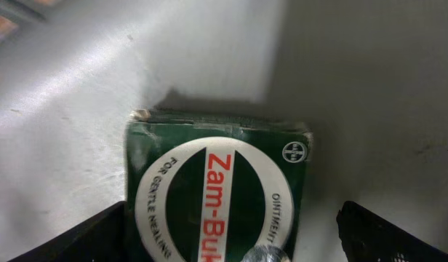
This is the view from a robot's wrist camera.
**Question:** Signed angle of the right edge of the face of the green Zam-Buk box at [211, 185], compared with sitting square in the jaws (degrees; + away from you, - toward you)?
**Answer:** 2

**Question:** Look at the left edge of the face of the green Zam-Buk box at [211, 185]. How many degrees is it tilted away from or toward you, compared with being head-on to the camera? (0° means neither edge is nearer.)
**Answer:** away from me by 3 degrees

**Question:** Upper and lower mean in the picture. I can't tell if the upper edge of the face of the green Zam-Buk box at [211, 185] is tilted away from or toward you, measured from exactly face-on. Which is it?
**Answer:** toward me

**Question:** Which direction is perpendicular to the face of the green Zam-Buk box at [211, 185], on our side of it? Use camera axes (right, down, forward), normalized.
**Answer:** [-0.01, 0.10, -1.00]

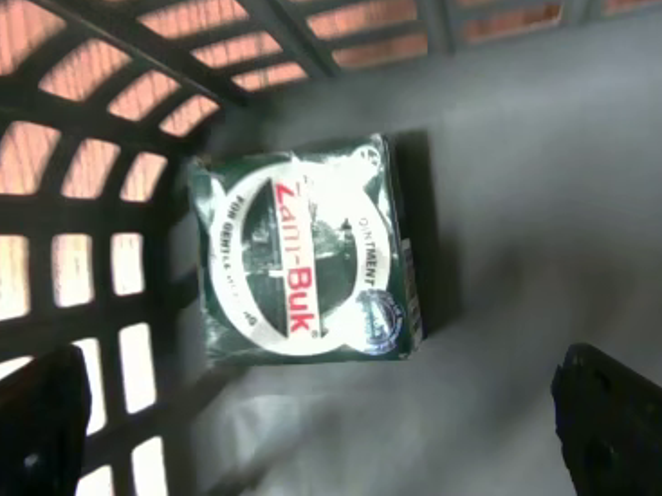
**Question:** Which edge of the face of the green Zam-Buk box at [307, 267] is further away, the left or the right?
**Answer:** the left edge

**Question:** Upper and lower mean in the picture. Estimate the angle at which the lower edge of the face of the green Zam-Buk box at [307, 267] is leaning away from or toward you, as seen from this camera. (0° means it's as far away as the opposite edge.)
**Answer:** away from me by 5 degrees

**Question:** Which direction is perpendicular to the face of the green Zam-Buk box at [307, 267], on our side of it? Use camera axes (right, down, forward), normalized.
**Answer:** [-0.25, 0.05, -0.97]

